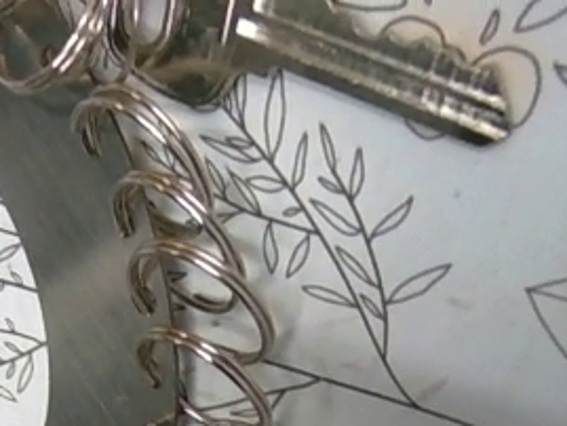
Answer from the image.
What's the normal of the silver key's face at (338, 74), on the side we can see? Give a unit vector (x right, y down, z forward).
(-0.46, 0.15, -0.87)
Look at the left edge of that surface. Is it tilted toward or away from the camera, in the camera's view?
Away from the camera.
